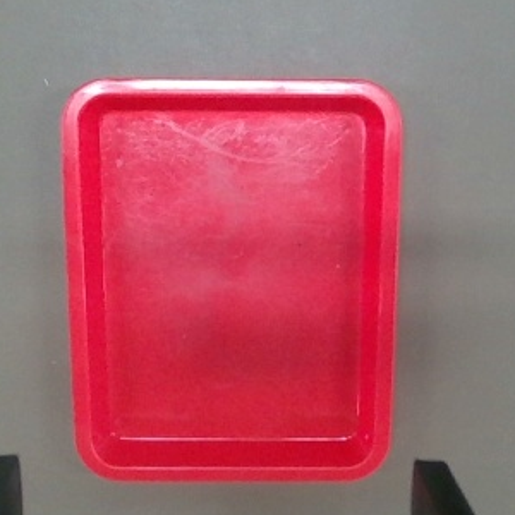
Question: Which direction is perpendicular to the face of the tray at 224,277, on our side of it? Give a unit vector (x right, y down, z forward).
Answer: [-0.01, 0.20, -0.98]

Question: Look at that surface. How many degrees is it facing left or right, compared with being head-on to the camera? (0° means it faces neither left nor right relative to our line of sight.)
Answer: Left by 4 deg.

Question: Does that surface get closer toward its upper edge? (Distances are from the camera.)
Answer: Yes.

